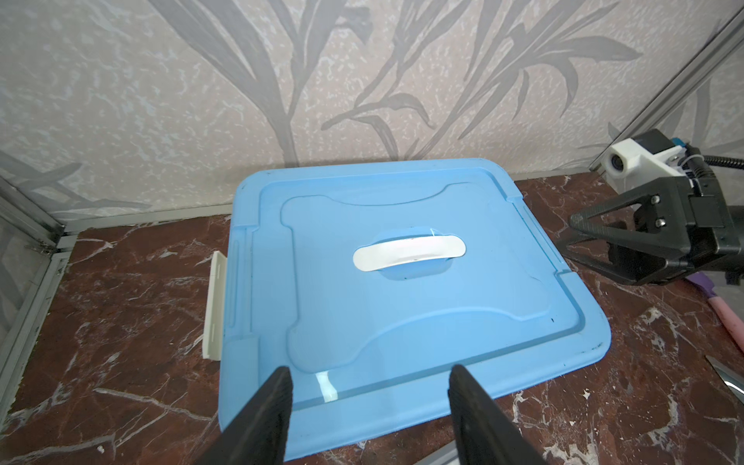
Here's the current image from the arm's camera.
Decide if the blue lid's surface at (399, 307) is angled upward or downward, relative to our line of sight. Up
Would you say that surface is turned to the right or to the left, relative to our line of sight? Right
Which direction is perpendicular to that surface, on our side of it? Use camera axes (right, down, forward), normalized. (0.14, -0.59, -0.80)
